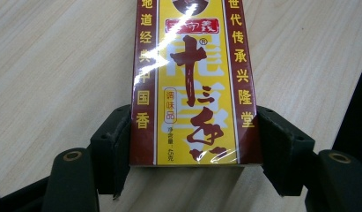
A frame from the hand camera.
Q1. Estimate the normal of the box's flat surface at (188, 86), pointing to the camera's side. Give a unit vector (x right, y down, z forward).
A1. x=0.02, y=-0.26, z=-0.97

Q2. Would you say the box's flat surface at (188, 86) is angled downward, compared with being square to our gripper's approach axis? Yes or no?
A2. no

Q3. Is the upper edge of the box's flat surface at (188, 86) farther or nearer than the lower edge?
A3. farther

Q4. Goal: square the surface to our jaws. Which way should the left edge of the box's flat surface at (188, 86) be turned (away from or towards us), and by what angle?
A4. 0 degrees

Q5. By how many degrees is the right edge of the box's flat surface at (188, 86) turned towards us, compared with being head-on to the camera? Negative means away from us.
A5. -4

